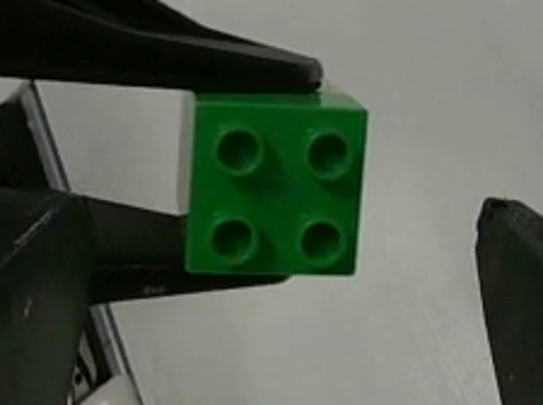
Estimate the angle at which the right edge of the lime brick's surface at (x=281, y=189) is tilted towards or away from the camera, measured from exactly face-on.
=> Away from the camera by 3 deg.
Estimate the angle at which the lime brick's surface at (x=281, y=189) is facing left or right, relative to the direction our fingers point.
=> Right by 6 deg.
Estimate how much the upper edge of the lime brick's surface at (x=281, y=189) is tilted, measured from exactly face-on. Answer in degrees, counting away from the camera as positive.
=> -12
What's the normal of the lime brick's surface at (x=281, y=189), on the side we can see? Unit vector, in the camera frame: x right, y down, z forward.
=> [0.05, 0.21, -0.98]
